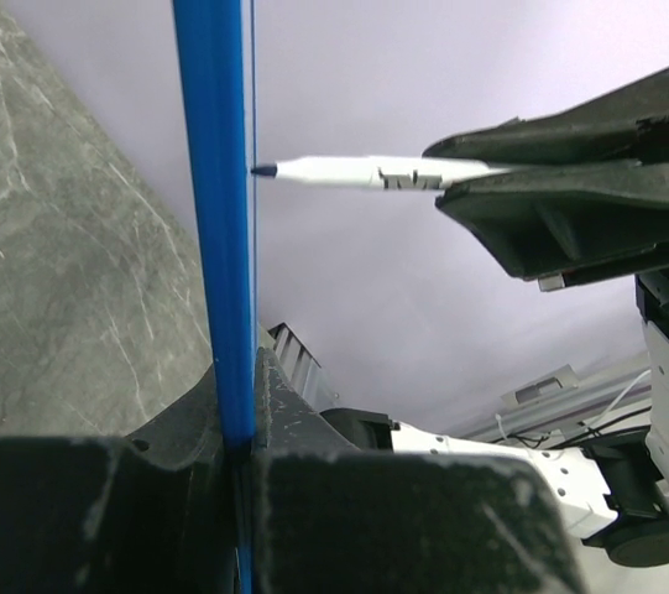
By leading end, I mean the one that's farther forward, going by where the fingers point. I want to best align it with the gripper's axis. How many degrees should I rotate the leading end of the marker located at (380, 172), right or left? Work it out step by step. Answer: Ends: right (522, 173); left (251, 171)
Axis, left to right (right, down, forward): (0.88, -0.09, 0.47)
Fingers: (-0.07, -0.77, 0.64)
Result: turn it 72 deg left
